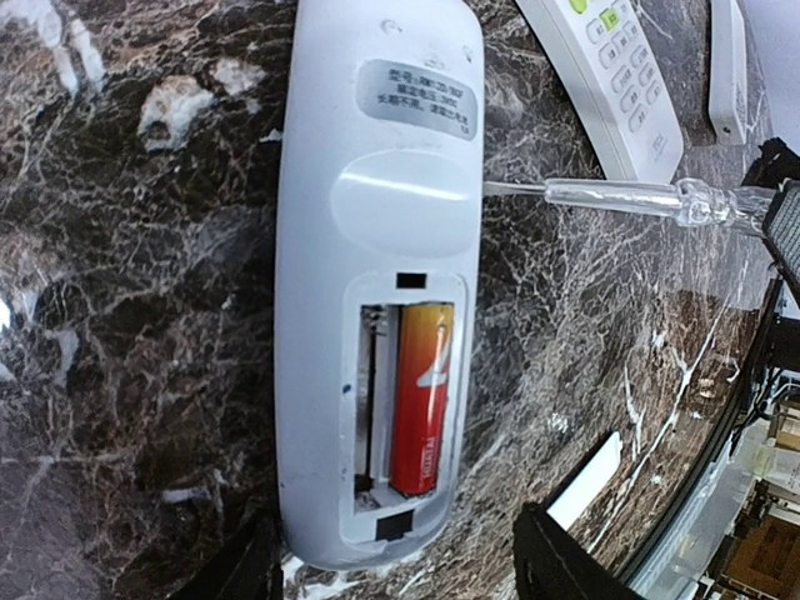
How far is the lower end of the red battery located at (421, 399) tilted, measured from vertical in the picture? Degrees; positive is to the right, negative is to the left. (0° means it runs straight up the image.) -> -6
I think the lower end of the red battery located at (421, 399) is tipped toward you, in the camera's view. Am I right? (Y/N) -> N
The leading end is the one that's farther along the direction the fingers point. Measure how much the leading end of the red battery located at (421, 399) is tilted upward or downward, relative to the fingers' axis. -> up by 74°
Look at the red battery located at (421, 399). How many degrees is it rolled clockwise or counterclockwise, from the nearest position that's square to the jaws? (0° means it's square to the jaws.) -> CW by 5°
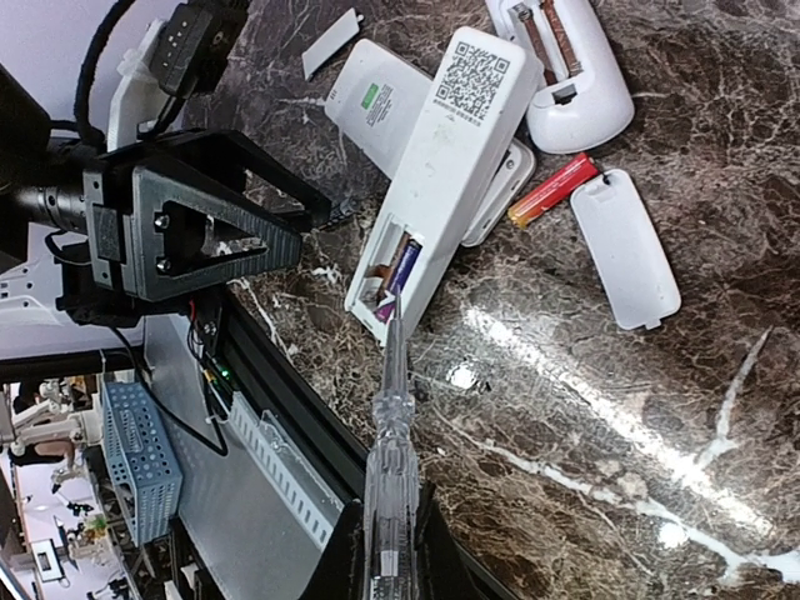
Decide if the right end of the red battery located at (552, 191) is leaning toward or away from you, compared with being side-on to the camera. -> toward
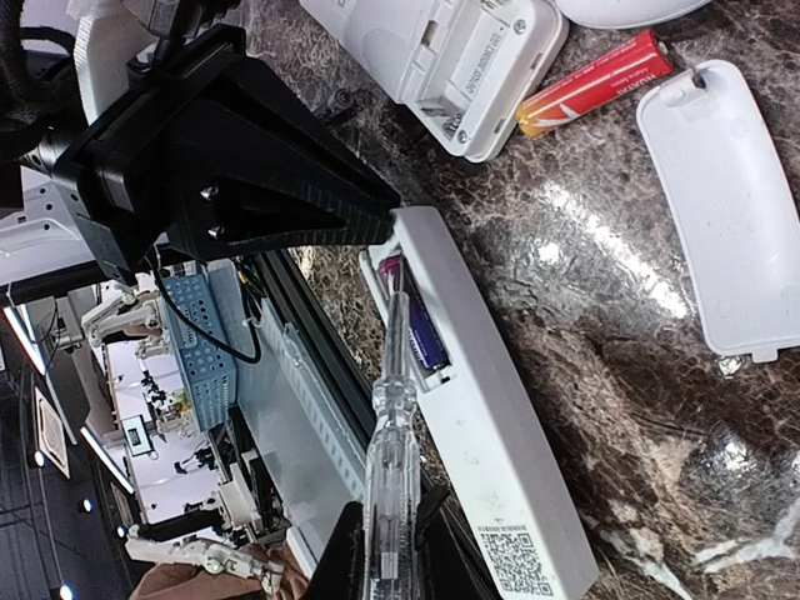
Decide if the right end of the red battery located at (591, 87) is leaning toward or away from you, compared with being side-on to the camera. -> toward
